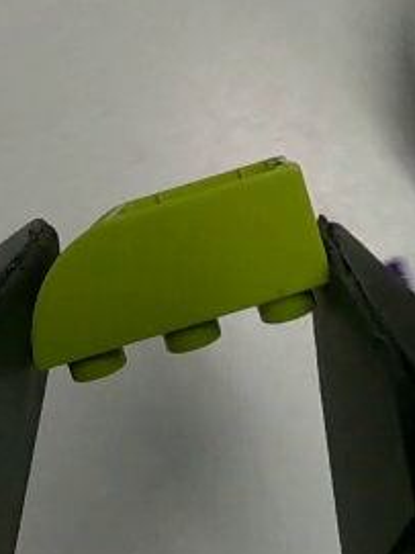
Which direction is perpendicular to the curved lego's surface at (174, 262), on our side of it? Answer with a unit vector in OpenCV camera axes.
x=-0.04, y=0.16, z=-0.99
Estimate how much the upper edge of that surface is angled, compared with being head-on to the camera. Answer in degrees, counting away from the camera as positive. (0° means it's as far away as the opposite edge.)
-8
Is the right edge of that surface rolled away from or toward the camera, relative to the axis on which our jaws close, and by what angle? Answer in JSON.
{"direction": "toward", "degrees": 1}
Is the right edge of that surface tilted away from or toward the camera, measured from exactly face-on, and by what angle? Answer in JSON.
{"direction": "toward", "degrees": 4}
